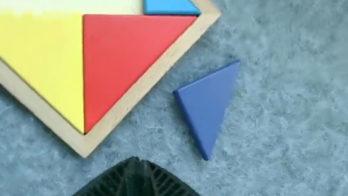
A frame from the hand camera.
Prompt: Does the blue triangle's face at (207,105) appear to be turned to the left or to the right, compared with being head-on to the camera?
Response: right

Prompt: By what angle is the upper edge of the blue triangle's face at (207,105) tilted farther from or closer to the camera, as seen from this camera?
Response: 2 degrees farther

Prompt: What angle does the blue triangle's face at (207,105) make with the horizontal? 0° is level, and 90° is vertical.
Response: 3 degrees

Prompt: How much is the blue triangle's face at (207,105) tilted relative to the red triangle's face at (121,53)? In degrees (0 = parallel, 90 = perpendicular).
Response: 2 degrees

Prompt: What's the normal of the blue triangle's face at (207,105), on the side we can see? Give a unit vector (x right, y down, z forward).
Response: [0.24, -0.07, -0.97]

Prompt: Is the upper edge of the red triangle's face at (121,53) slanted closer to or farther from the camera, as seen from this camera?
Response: farther

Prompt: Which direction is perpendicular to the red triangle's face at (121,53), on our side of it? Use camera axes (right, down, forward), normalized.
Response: [0.20, -0.08, -0.98]

